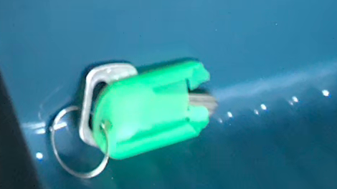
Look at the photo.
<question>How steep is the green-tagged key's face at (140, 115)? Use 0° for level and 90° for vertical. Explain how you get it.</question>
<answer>Normal (right, down, forward): [0.59, 0.47, -0.66]
Up: [0.48, 0.05, -0.88]
Result: 28°.</answer>
